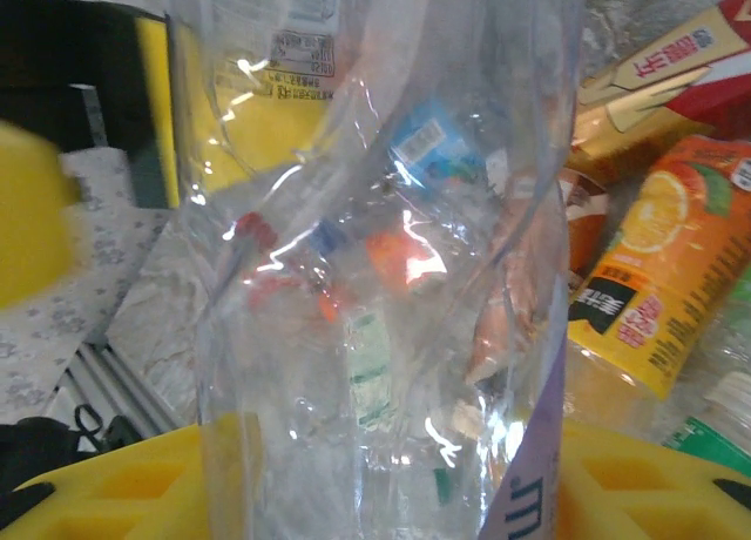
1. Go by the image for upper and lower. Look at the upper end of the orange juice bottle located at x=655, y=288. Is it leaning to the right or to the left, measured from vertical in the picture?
Right
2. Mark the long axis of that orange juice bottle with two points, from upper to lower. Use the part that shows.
x=722, y=138 and x=594, y=425
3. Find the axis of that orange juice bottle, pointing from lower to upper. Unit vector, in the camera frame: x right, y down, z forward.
(0.44, -0.90, 0.04)
